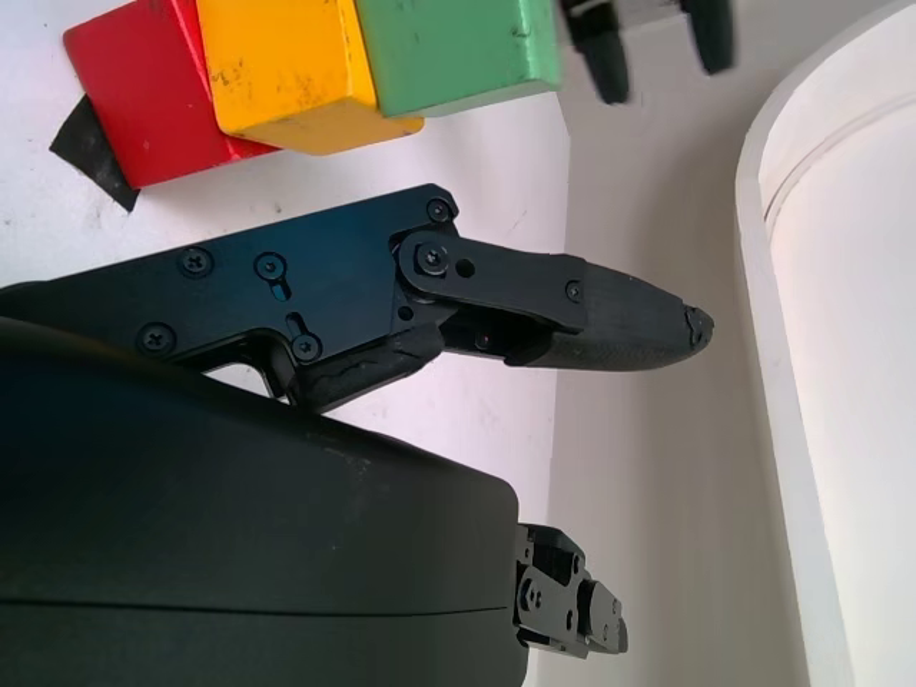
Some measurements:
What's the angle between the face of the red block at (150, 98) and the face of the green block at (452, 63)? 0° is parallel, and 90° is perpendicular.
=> 4 degrees
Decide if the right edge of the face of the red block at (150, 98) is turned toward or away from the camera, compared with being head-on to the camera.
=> Toward the camera
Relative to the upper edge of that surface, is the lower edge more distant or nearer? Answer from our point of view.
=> More distant
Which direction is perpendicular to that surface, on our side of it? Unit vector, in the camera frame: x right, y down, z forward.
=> x=-0.32, y=0.41, z=-0.85
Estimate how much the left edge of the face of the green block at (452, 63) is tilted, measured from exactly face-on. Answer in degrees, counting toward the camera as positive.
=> -20
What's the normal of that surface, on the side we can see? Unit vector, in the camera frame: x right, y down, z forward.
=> x=-0.34, y=0.35, z=-0.87
